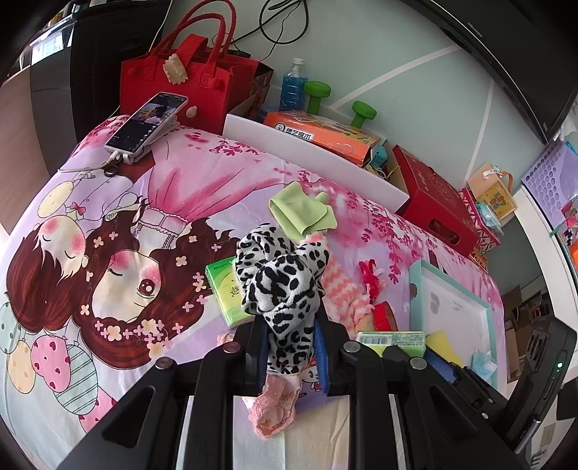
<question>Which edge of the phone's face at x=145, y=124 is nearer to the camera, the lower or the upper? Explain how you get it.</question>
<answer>Normal (right, down, forward): [0.31, -0.37, -0.87]
Result: Lower.</answer>
